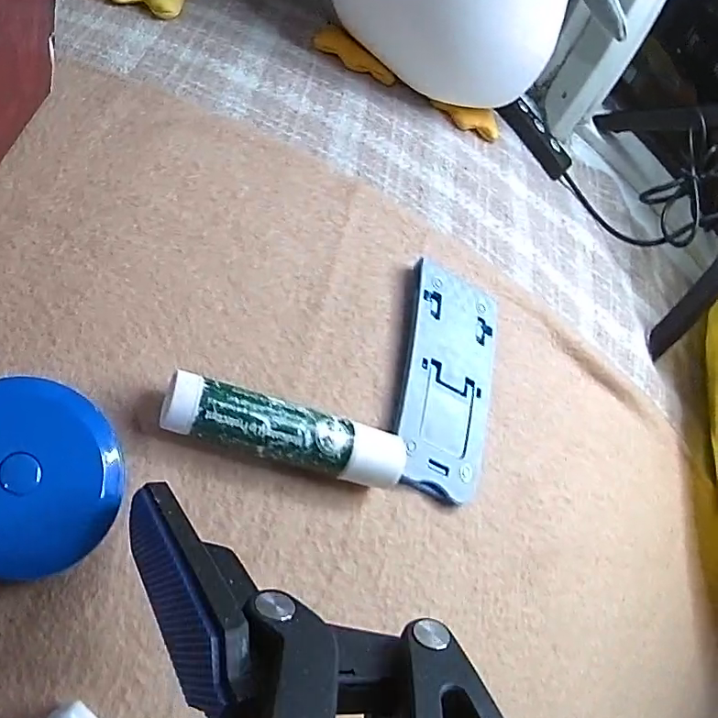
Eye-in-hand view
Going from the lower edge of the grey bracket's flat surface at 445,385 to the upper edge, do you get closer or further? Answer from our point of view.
Further
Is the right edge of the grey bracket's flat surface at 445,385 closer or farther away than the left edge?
Farther away
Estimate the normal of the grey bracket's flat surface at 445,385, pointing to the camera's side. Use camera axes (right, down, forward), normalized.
(0.48, -0.34, -0.81)
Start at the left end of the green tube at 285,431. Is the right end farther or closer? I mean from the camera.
Farther
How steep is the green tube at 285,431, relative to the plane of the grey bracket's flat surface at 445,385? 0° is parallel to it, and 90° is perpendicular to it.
1 degree
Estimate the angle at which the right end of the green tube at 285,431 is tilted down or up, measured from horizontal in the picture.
16 degrees down
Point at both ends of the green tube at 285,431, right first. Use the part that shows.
404,467 and 164,396
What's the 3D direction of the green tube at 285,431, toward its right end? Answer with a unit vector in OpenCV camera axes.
(0.86, 0.27, 0.42)
